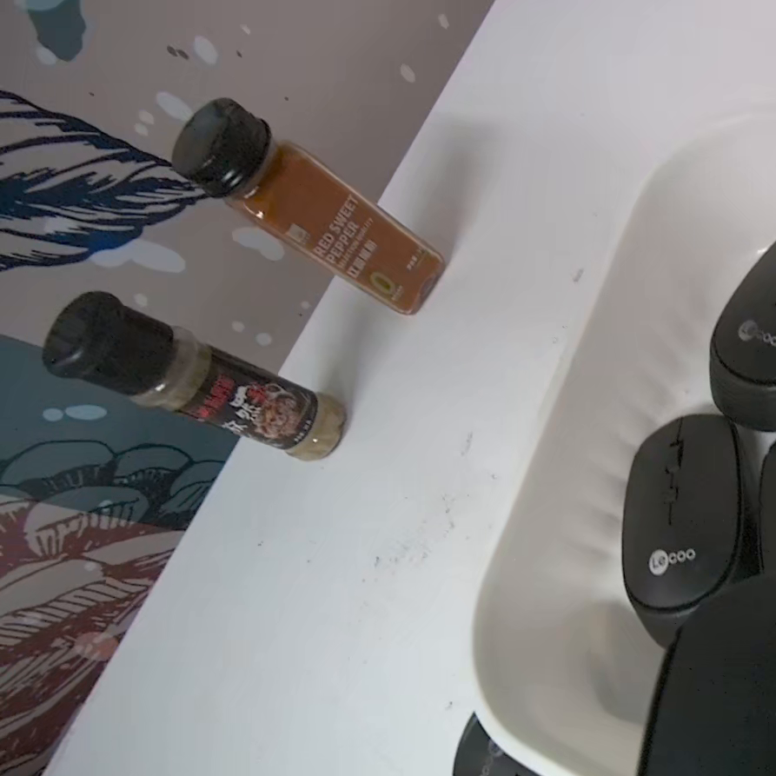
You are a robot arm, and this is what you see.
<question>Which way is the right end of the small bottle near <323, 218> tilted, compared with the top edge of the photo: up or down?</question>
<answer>down</answer>
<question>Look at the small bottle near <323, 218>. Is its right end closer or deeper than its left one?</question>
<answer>deeper</answer>
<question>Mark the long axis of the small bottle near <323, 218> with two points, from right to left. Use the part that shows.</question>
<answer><430, 291> and <185, 125></answer>
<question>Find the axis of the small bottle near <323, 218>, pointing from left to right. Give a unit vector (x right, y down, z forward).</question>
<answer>x=0.78, y=0.39, z=0.48</answer>
